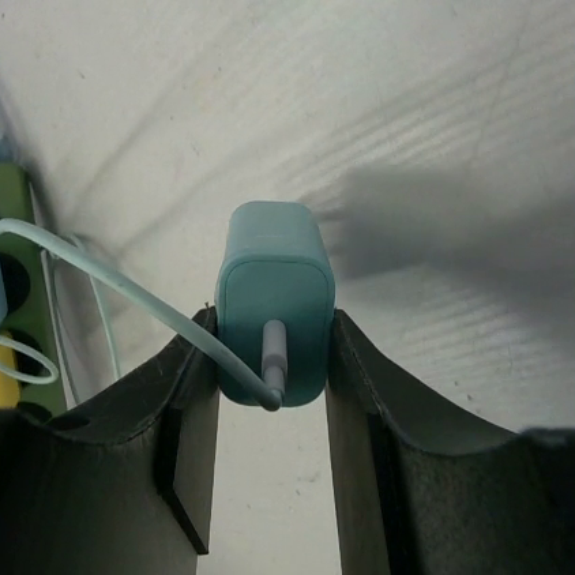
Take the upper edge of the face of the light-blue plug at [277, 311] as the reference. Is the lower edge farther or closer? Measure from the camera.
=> Farther.
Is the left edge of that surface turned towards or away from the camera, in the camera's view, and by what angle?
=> Towards the camera by 2°.
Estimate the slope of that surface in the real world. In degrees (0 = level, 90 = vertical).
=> 44°.
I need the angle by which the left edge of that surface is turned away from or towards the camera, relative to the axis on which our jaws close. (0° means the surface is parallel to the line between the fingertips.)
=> Towards the camera by 3°.
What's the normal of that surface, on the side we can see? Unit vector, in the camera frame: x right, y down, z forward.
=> x=0.06, y=0.36, z=-0.93
